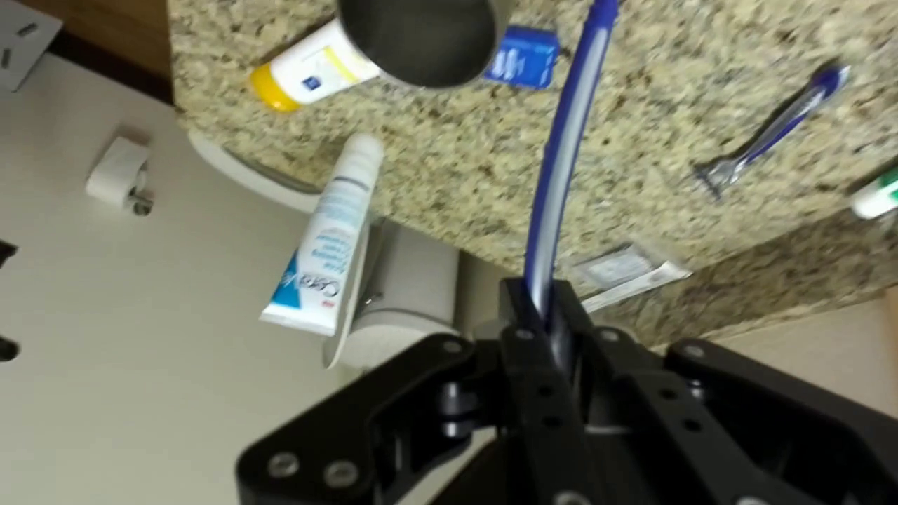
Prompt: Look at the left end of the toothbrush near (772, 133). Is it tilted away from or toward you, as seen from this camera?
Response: away from me

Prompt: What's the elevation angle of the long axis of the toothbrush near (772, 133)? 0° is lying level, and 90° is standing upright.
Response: 1 degree

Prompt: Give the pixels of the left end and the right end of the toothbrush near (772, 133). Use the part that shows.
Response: (707, 190) and (848, 65)

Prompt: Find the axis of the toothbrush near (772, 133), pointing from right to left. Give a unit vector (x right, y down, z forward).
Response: (-0.15, 0.43, 0.89)

